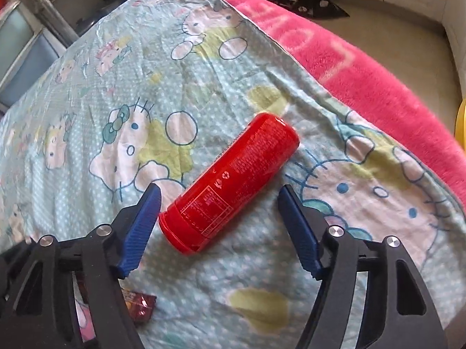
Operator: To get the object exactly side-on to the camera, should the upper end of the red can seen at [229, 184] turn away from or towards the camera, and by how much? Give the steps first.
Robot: Ends: upper [283, 119]; lower [172, 245]
Axis, lower to upper (right, down, forward): [0.65, -0.75, 0.07]
Result: turn it towards the camera by 2 degrees
